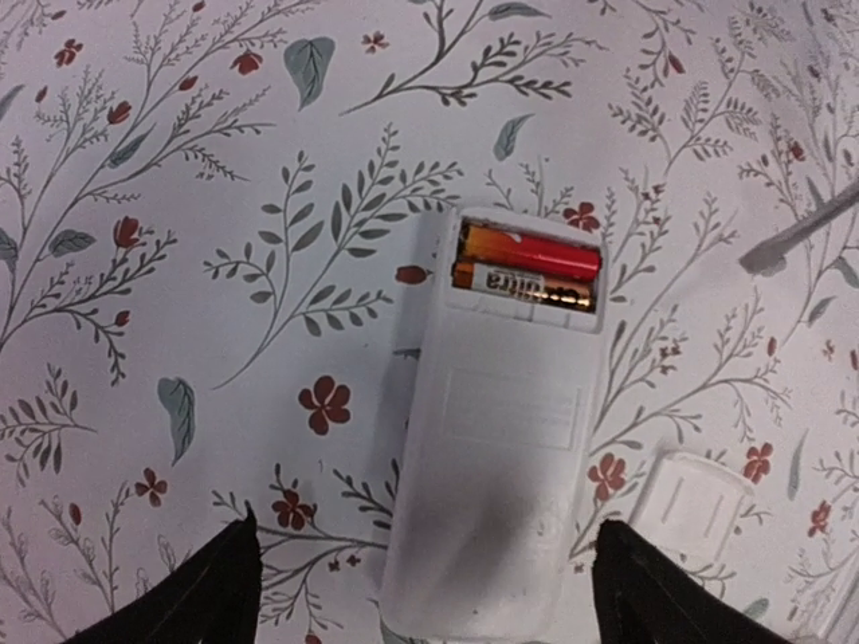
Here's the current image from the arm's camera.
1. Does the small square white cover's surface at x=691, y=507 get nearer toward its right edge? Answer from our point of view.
No.
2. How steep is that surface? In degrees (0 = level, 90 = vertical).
0°.
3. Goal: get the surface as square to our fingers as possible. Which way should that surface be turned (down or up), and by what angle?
Turn it down by 32°.
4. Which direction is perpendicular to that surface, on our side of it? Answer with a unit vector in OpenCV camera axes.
(0.10, -0.11, -0.99)
